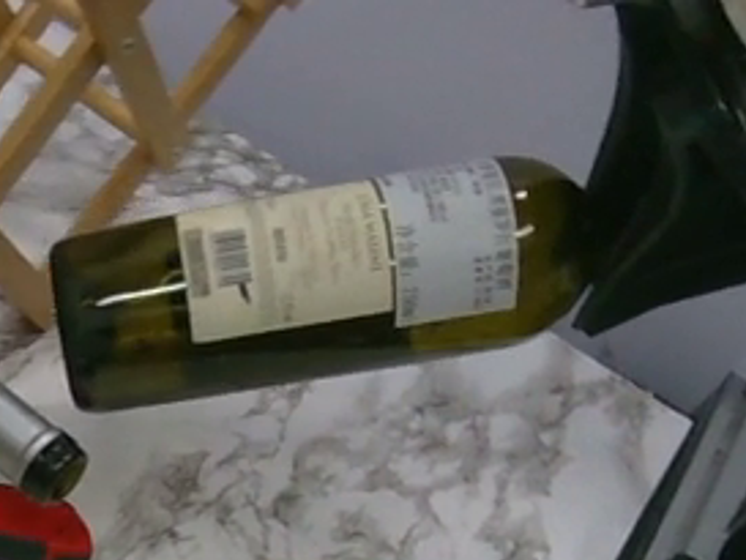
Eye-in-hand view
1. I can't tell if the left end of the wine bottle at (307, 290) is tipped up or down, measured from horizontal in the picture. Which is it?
down
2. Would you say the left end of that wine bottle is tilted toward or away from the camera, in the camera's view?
toward the camera
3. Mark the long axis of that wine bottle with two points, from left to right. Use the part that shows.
(59, 334) and (585, 242)
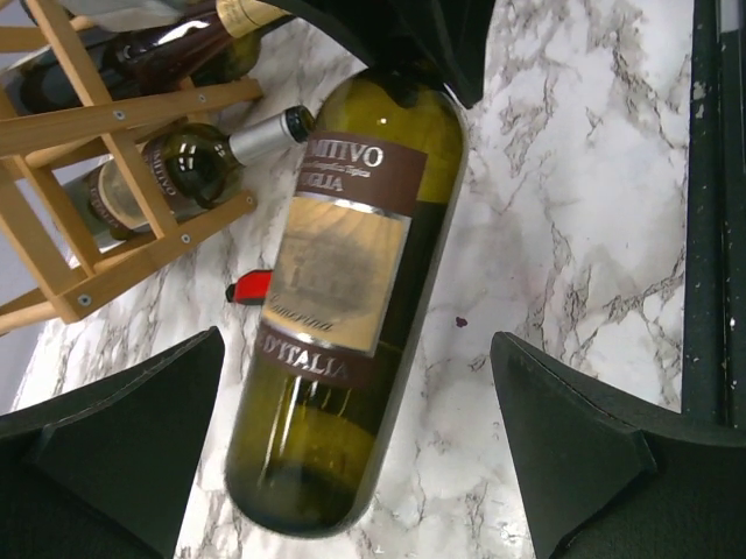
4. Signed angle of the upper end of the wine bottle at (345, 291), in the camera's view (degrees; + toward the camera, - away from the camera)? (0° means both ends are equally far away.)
6
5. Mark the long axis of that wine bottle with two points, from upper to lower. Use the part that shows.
(400, 55) and (290, 535)
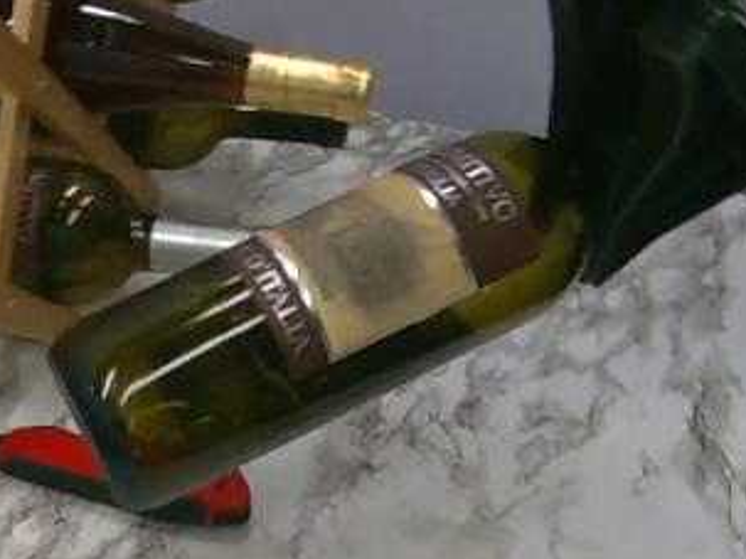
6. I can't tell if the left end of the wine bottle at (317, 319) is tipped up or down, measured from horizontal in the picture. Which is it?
down
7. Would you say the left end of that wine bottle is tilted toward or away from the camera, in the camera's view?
toward the camera
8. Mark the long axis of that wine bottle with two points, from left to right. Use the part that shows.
(87, 442) and (574, 181)
